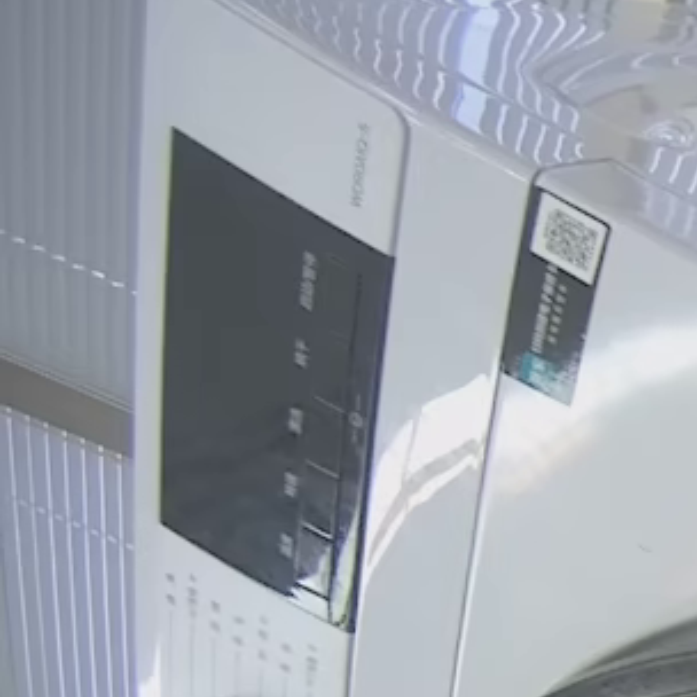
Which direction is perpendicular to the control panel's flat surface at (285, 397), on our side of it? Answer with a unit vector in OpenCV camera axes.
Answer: (-0.63, 0.15, -0.76)
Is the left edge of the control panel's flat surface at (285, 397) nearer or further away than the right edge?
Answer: further away
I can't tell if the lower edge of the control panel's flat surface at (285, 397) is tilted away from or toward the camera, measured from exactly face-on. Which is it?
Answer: away from the camera
